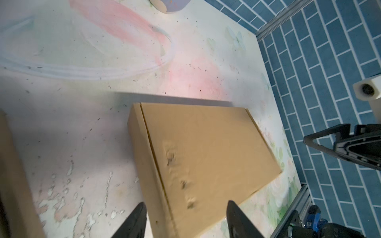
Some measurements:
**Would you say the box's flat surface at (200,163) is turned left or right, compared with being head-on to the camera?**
right

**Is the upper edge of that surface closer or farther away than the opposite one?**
farther away

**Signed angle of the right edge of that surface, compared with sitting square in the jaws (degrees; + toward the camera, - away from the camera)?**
-29

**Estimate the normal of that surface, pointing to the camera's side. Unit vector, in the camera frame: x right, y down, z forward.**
[0.53, -0.52, -0.68]

